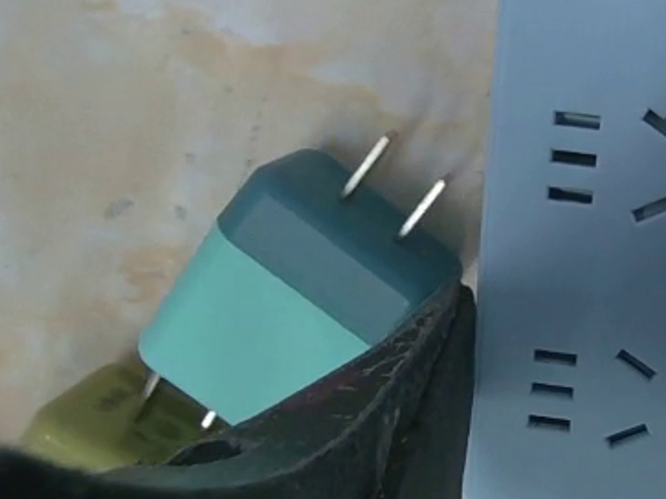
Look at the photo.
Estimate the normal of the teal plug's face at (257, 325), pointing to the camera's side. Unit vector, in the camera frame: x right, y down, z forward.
(-0.40, 0.29, -0.87)

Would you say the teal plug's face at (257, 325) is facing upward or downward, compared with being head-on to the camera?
down

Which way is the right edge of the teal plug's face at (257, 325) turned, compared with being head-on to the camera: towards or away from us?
towards

